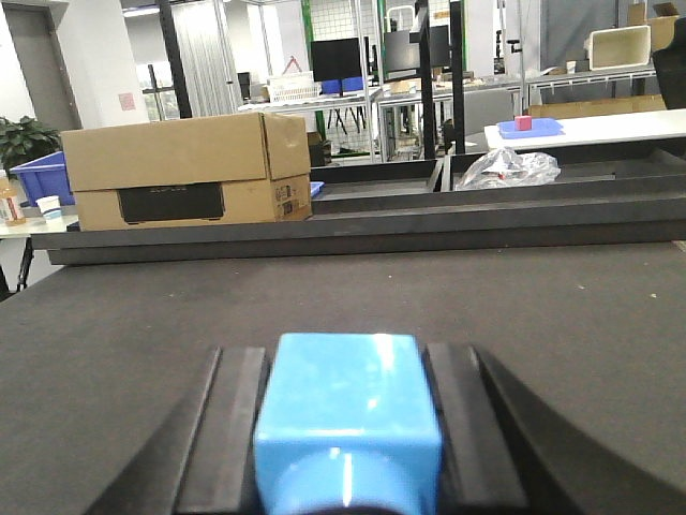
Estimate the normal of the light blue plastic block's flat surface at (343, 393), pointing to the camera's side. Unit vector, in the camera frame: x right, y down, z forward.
[0.00, -0.92, -0.39]
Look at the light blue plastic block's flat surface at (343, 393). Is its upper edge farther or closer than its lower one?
farther
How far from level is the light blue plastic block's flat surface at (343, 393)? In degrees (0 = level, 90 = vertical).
7°
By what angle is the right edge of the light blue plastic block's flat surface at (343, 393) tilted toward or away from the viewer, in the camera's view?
0°
